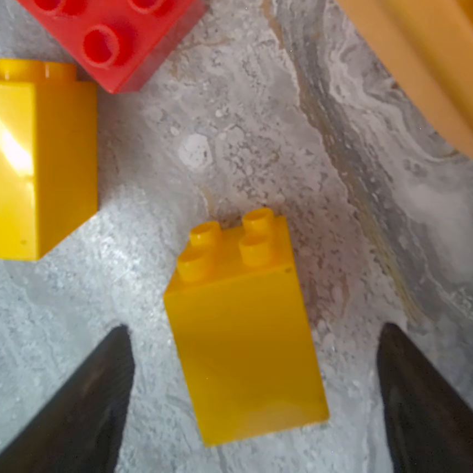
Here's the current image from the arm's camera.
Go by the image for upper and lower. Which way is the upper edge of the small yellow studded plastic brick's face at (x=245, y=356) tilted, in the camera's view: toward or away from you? toward
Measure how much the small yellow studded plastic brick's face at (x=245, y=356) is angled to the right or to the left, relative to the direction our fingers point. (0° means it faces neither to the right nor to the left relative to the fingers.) 3° left
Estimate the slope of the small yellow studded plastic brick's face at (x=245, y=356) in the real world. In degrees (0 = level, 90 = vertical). 1°
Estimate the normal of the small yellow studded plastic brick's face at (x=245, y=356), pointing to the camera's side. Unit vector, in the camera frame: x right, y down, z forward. [-0.08, 0.37, -0.93]
